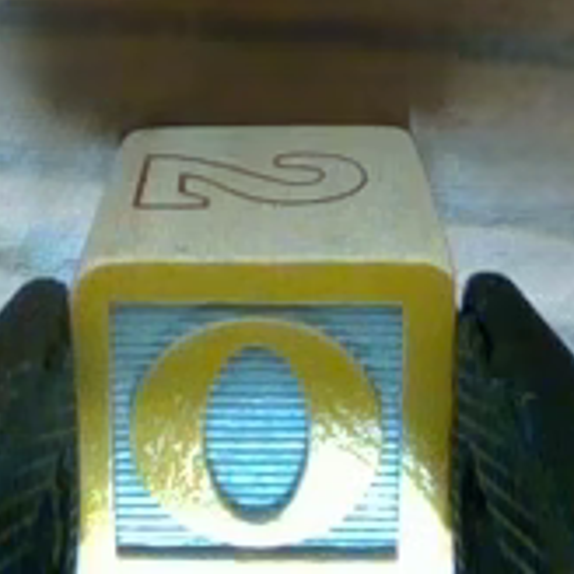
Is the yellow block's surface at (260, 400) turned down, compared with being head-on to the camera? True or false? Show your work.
Normal (right, down, forward): (0.02, 0.39, -0.92)
Result: true
